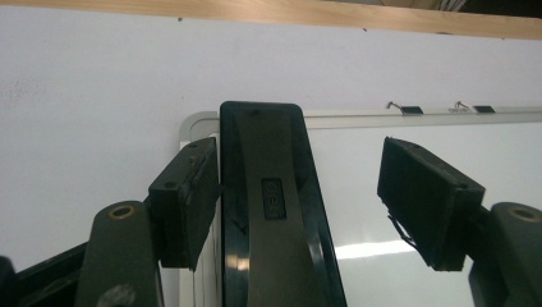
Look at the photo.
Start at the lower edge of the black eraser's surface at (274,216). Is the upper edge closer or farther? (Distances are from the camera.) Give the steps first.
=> Normal (right, down, forward): x=0.15, y=-0.58, z=-0.80
Result: farther
